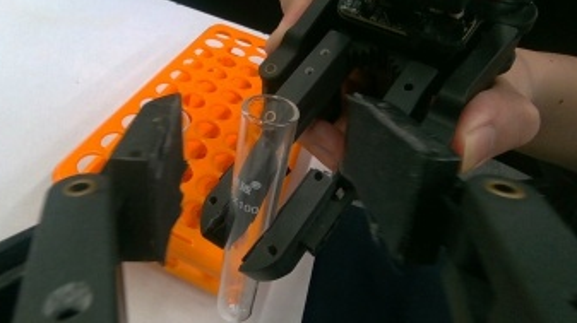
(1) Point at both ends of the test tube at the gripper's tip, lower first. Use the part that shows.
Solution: (225, 319) and (276, 96)
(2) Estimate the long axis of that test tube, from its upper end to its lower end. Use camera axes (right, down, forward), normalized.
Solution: [-0.23, 0.81, 0.54]
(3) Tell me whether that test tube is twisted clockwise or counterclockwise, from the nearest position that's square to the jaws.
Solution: clockwise
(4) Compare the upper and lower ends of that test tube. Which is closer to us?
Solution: upper
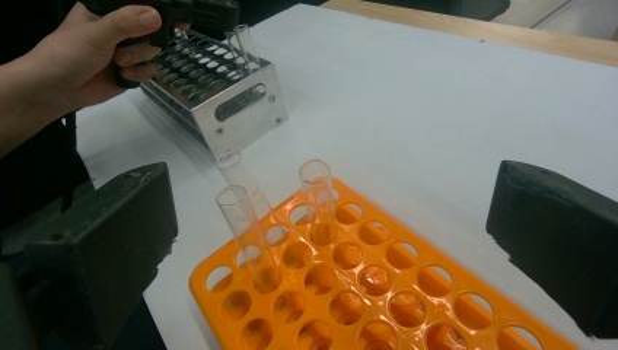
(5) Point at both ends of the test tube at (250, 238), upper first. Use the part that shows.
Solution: (229, 186) and (272, 291)
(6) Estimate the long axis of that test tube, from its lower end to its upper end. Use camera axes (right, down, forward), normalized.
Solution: [-0.14, -0.77, -0.63]
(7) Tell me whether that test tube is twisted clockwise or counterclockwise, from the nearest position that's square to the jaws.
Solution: counterclockwise
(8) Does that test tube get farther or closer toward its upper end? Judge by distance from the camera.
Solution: closer
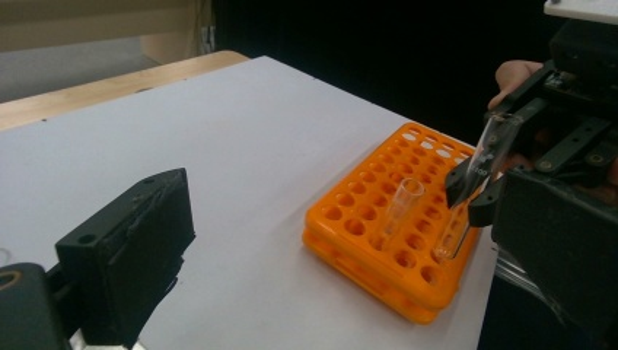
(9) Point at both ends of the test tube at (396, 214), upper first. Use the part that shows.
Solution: (416, 180) and (376, 248)
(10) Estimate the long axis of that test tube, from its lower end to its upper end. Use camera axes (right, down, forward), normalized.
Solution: [0.12, -0.65, -0.75]
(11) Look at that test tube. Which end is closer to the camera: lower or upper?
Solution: upper
